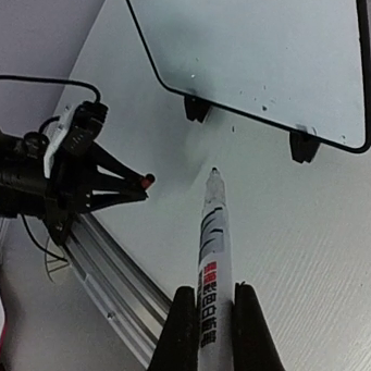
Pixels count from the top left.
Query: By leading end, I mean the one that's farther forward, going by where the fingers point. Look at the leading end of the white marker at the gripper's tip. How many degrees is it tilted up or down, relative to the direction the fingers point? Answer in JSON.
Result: {"direction": "down", "degrees": 8}
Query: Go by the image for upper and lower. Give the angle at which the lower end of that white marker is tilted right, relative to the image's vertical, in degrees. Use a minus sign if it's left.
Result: 0
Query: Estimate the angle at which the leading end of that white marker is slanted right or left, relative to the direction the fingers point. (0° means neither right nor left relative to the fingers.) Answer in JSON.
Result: {"direction": "none", "degrees": 0}
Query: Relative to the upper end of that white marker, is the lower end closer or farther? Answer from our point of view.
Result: closer
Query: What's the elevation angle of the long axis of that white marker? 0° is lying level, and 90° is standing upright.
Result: 36°
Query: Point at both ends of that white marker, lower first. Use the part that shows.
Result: (216, 370) and (215, 169)
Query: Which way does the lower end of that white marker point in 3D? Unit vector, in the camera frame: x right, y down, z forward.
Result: [-0.07, 0.50, -0.86]
